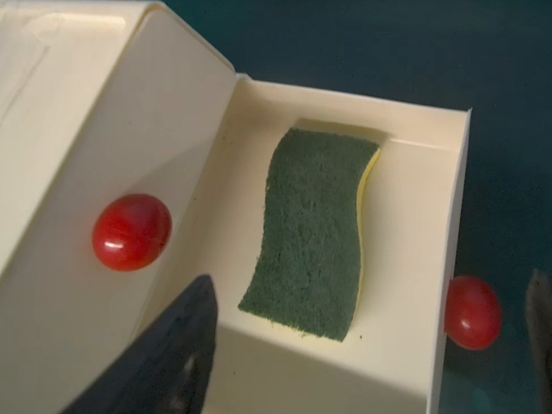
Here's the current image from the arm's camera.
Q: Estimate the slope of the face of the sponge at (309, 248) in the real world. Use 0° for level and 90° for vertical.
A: 9 degrees
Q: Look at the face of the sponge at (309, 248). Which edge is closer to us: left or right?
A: right
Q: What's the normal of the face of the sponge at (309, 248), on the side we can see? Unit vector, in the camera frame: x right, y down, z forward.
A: [-0.43, -0.08, -0.90]
